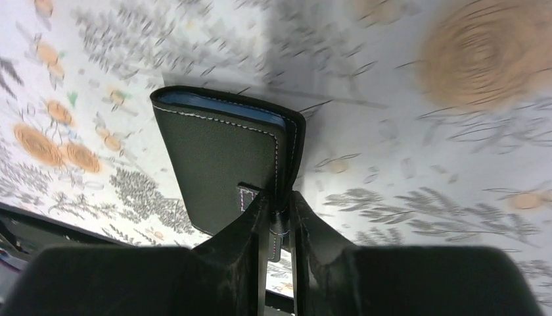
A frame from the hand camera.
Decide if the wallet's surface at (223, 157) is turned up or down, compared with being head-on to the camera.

Down.

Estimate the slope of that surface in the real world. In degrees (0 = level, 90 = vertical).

7°.

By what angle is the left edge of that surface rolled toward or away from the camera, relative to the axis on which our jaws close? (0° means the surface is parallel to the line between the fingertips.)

22° away.

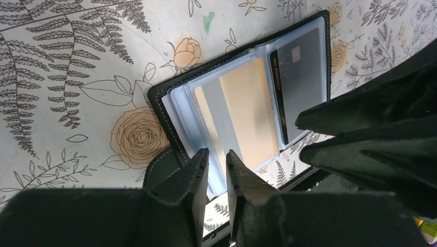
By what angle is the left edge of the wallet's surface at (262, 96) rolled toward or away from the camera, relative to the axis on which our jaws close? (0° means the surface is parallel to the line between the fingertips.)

31° toward.

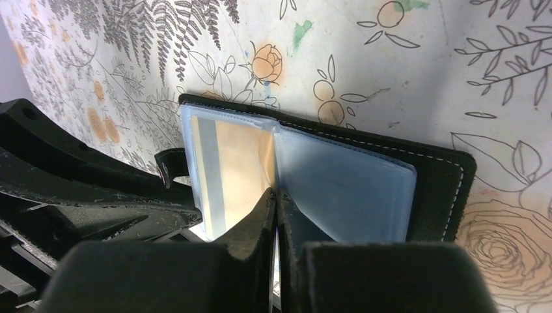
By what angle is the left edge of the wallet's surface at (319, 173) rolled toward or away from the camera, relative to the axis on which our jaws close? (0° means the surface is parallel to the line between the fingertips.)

39° away.

